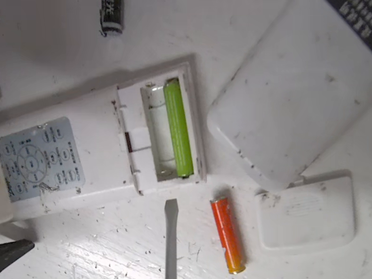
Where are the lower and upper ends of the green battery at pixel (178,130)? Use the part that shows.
(186,177) and (170,79)
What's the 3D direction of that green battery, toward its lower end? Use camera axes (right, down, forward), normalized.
[0.19, 0.97, -0.18]
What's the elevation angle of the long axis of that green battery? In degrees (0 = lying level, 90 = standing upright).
7°.
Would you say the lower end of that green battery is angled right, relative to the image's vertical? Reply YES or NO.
YES
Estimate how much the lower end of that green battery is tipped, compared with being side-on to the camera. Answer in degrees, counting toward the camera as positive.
12
